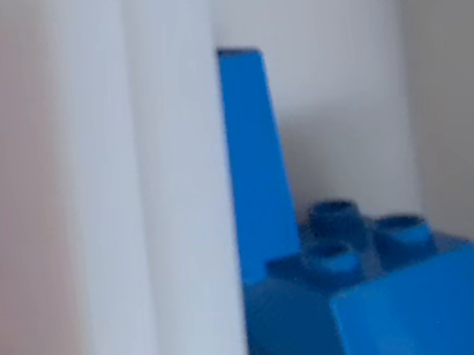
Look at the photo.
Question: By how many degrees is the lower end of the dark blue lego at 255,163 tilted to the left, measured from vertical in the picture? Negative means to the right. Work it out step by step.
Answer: Ends: lower 272,284; upper 239,48
Result: -8

